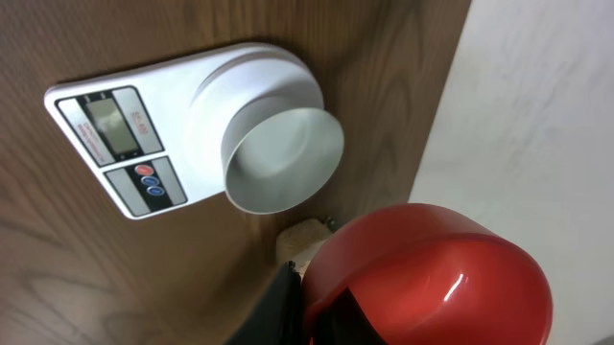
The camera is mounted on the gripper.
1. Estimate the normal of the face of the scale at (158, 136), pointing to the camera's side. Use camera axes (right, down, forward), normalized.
[0.34, 0.67, -0.65]
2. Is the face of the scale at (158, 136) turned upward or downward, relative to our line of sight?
Downward
